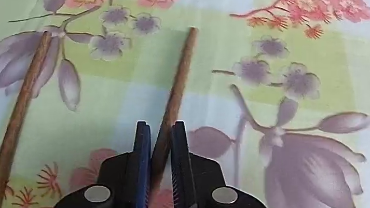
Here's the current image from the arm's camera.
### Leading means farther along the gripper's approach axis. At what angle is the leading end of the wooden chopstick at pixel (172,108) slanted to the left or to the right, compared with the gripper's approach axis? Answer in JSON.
{"direction": "right", "degrees": 17}

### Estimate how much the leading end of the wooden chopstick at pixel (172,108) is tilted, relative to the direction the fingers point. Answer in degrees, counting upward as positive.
36

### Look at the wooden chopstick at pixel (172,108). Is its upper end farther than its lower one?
yes

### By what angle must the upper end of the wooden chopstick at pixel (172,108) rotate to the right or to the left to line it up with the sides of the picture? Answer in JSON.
{"turn": "left", "degrees": 15}

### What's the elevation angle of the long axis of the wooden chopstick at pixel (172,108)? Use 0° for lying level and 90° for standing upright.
1 degree

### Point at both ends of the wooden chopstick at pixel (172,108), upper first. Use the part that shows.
(193,27) and (150,188)

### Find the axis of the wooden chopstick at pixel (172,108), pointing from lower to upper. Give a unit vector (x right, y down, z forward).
(0.20, -0.83, 0.52)

